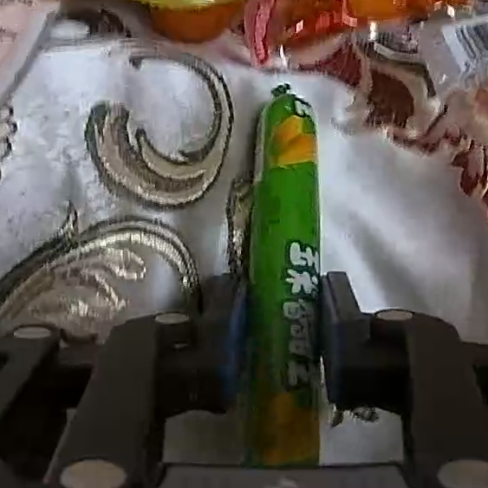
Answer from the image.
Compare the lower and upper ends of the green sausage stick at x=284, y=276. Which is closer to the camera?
Lower

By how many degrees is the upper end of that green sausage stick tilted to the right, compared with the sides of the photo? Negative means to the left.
0

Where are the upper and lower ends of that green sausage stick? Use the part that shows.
x=283, y=86 and x=285, y=466

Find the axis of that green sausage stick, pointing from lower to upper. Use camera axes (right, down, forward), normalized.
x=0.03, y=-0.85, z=0.53

